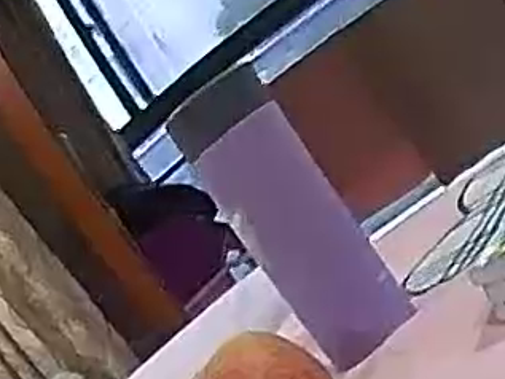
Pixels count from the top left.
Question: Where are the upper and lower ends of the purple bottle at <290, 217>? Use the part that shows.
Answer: <208, 84> and <377, 348>

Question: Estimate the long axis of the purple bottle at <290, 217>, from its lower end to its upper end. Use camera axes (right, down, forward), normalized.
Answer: [-0.57, -0.82, 0.01]

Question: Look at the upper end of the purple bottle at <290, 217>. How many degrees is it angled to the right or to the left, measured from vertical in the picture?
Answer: To the left by 33°.

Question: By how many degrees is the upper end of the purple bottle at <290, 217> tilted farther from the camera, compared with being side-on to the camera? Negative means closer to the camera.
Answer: -2

